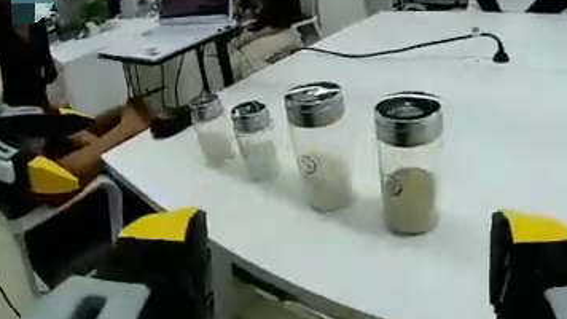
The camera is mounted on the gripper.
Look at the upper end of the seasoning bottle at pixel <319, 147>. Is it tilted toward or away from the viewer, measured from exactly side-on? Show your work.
Ends: upper <308, 83>; lower <331, 211>
Axis, lower to upper (right, down, forward): (-0.19, -0.84, -0.50)
Result: toward
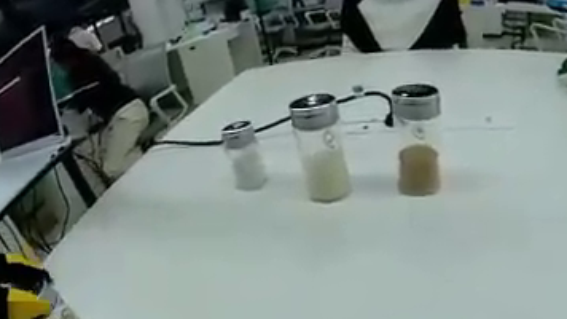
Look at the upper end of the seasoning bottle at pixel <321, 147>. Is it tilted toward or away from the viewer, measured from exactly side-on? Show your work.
Ends: upper <310, 94>; lower <331, 201>
Axis, lower to upper (right, down, forward): (-0.23, -0.87, -0.43)
Result: toward
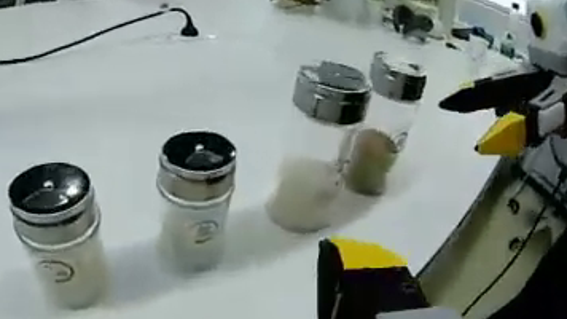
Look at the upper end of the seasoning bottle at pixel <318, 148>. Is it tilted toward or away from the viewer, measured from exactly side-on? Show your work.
Ends: upper <333, 62>; lower <296, 232>
Axis, lower to upper (right, down, forward): (0.14, -0.82, -0.56)
Result: toward
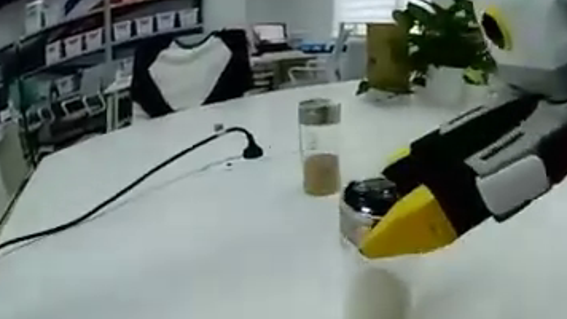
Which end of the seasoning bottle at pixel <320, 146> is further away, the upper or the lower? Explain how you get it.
Ends: lower <323, 195>; upper <317, 98>
Axis, upper to lower (right, down, forward): (0.12, 0.93, 0.36)
Result: lower
